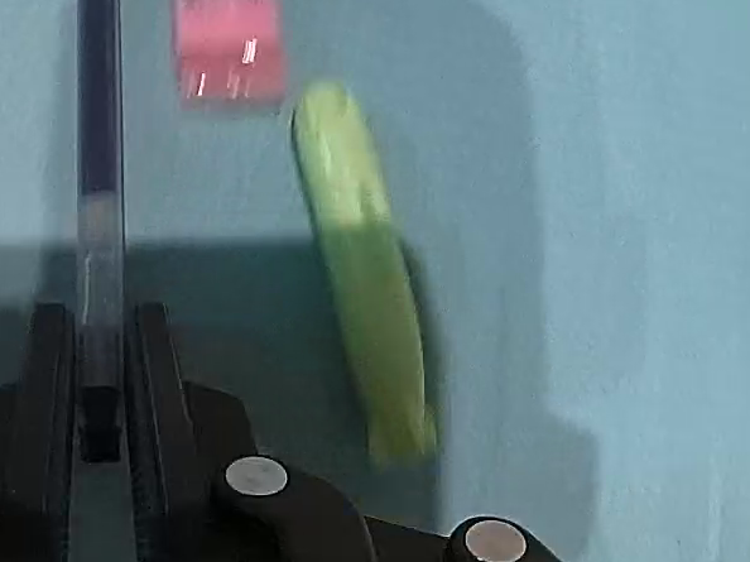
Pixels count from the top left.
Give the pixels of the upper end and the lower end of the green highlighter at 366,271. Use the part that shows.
316,82 and 406,462
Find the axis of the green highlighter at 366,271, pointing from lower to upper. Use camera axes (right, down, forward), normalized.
(-0.25, -0.97, 0.07)
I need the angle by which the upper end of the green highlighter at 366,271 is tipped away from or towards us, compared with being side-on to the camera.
5° away from us
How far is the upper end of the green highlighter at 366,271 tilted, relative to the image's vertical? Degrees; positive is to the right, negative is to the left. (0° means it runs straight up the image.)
-13
